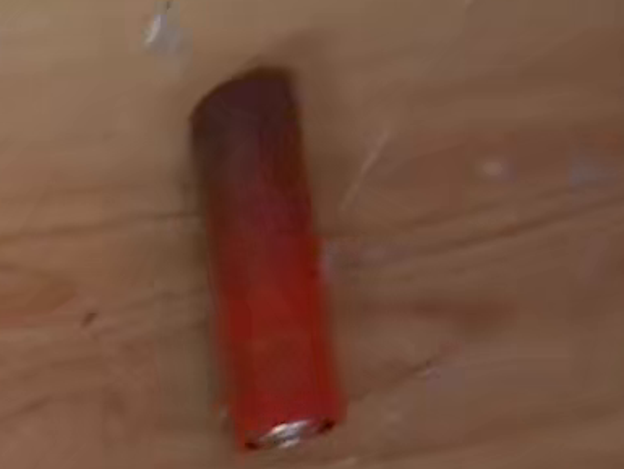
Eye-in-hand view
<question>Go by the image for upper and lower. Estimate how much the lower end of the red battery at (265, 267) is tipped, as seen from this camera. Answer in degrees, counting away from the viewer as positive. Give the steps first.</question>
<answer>Ends: lower (291, 445); upper (236, 76)
Axis, upper to lower (right, down, forward): x=0.24, y=0.92, z=-0.31
Result: -18</answer>
